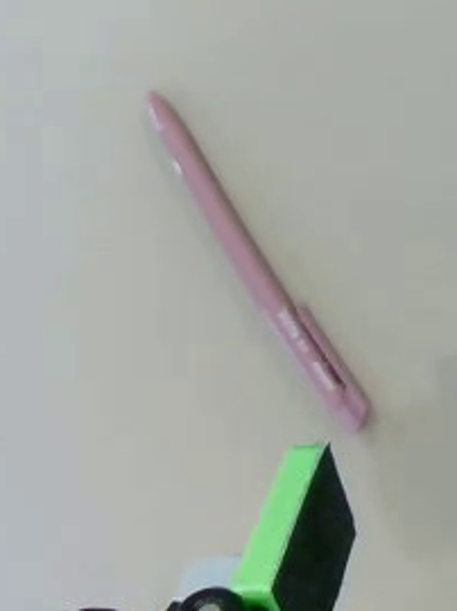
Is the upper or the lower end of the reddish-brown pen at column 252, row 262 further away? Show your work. Ends: upper column 149, row 92; lower column 364, row 426
Axis, lower to upper (right, down, forward): (-0.52, -0.80, 0.29)
Result: Upper.
